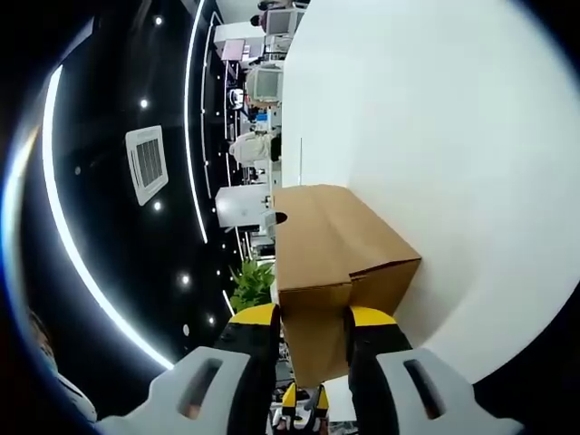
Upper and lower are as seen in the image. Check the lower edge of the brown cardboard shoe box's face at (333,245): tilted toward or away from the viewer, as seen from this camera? toward
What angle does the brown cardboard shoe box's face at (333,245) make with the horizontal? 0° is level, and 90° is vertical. 89 degrees
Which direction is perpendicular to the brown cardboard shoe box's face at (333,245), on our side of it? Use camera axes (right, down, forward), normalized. [0.00, -0.89, -0.46]
